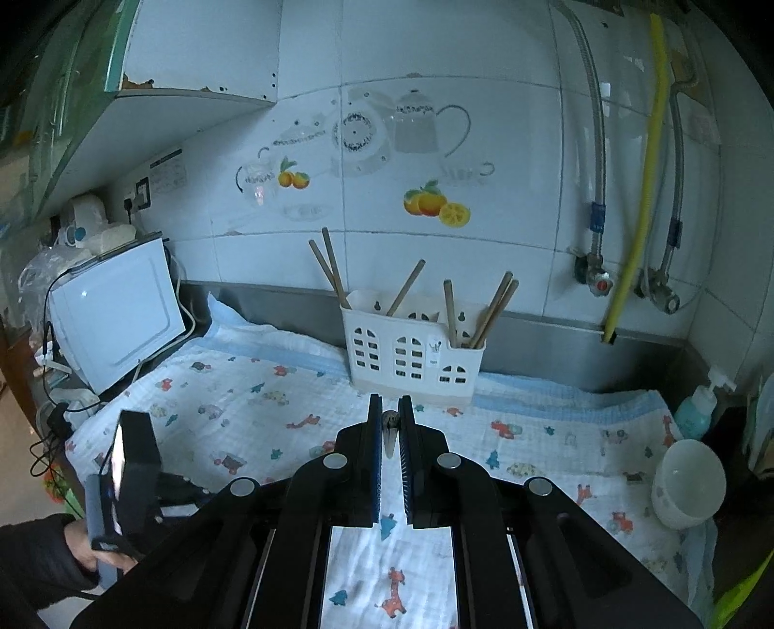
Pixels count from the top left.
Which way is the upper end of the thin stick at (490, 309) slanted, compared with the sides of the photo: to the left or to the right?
To the right.

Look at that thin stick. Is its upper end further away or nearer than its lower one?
Nearer.

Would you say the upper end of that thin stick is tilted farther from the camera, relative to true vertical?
Nope.

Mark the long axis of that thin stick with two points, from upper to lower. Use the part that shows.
(510, 271) and (470, 347)

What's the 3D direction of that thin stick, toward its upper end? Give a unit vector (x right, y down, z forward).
[0.04, -0.57, -0.82]

